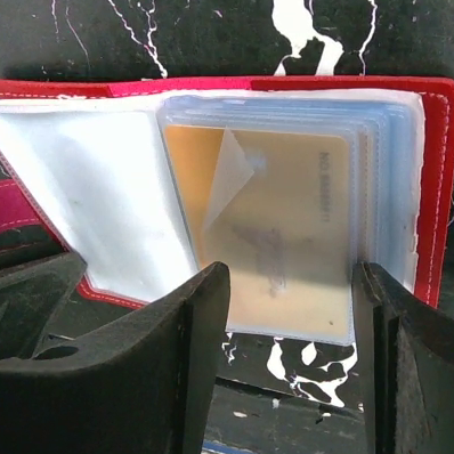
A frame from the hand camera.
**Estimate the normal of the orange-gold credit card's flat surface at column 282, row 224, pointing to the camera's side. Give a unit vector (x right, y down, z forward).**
[-0.36, 0.61, -0.70]

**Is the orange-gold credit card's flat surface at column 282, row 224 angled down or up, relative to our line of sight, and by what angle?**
down by 39 degrees

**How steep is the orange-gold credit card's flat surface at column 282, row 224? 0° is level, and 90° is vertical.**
3 degrees

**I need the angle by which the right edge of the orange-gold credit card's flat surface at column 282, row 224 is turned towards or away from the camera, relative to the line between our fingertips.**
towards by 14 degrees

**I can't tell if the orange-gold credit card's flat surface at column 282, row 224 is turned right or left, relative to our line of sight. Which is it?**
left

